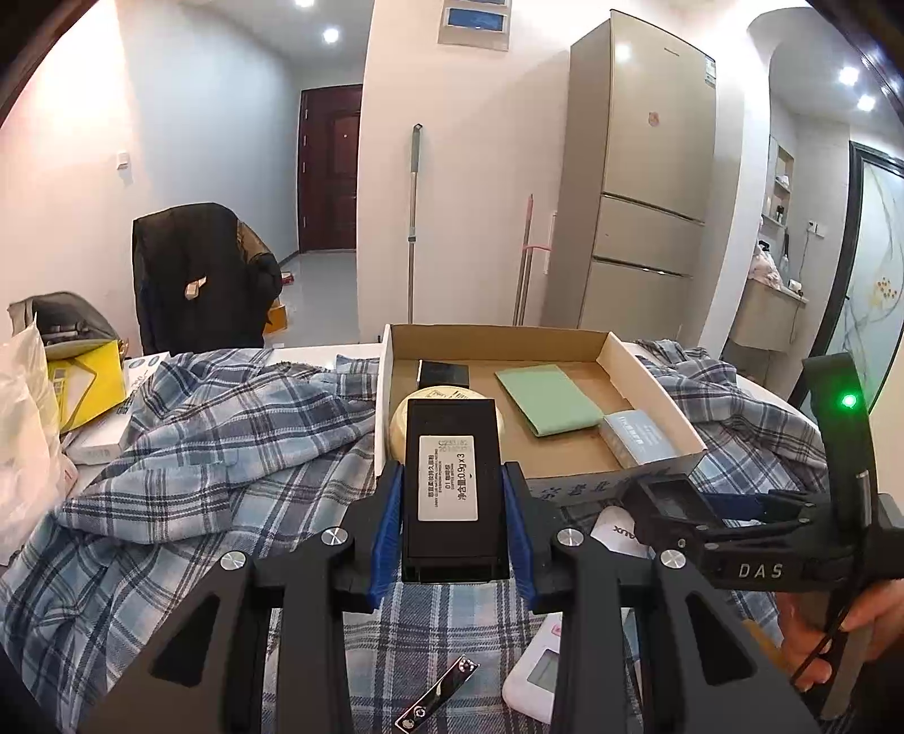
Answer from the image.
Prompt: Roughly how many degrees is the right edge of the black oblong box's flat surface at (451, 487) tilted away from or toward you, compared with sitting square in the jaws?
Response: Toward by 1 degree.

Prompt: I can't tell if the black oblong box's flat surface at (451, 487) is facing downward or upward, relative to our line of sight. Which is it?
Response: Up.

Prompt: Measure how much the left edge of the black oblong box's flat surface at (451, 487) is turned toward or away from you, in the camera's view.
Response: Away by 1 degree.

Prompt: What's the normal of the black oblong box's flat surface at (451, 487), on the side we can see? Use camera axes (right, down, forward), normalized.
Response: x=-0.01, y=-0.64, z=-0.77

